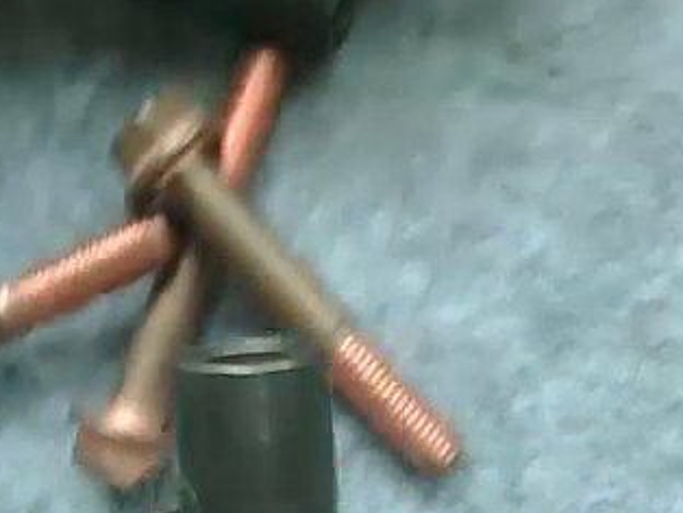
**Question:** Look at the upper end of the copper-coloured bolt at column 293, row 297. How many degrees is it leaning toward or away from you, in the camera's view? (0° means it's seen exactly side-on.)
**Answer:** 5° toward me.

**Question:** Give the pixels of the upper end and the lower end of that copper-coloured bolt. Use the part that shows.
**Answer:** column 131, row 120 and column 449, row 467

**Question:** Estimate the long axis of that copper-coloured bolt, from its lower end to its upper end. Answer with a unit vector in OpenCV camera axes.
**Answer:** [-0.67, -0.74, -0.08]

